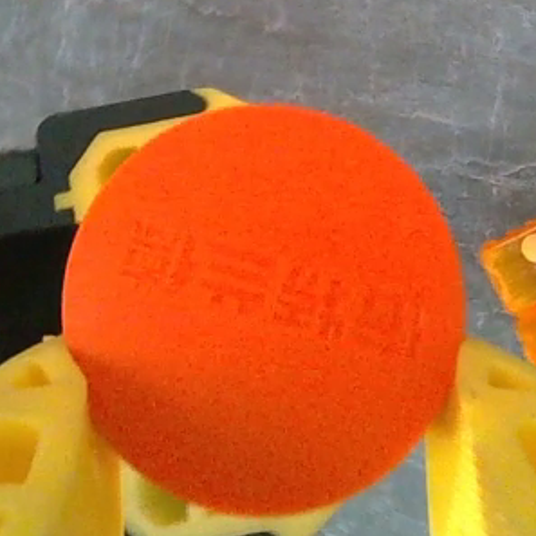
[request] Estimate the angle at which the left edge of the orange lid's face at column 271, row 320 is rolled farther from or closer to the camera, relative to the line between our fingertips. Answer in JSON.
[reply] {"direction": "closer", "degrees": 2}
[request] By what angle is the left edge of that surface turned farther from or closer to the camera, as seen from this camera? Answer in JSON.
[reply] {"direction": "closer", "degrees": 1}
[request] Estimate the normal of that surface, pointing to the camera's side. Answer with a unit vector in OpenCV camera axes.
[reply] x=0.01, y=-0.03, z=-1.00
